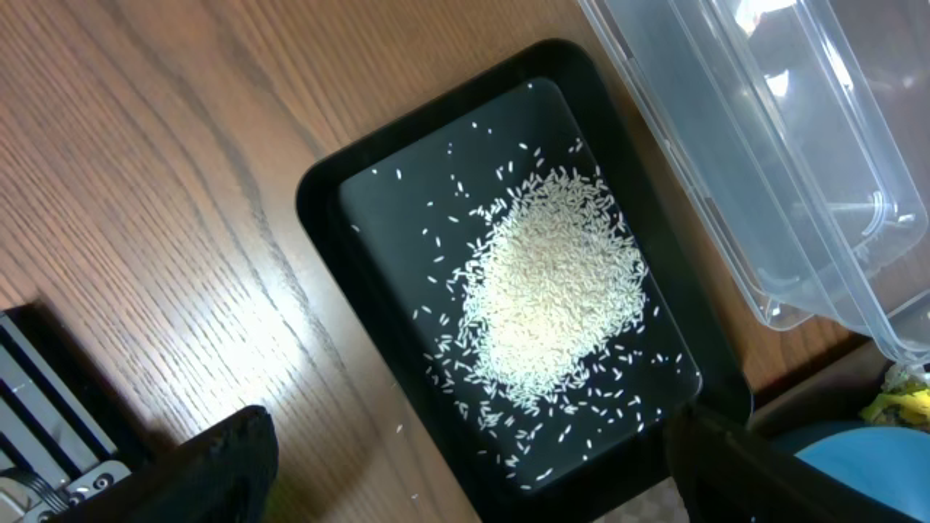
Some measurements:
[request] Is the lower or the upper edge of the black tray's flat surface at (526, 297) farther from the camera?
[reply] lower
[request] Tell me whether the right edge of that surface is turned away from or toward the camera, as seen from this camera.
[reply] away
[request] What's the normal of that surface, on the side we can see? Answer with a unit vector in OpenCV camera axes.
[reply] (0.09, 0.10, -0.99)
